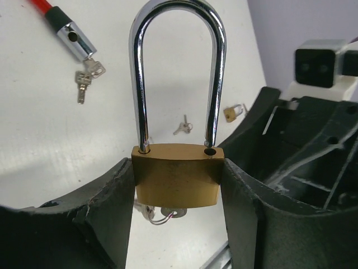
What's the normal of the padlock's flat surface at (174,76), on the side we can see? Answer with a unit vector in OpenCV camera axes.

x=0.70, y=-0.15, z=-0.70

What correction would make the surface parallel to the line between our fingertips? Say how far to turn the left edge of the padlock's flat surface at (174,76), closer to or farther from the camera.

Turn it 45 degrees farther from the camera

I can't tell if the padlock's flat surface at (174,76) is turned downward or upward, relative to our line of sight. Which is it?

Upward

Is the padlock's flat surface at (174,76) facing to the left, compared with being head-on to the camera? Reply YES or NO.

NO

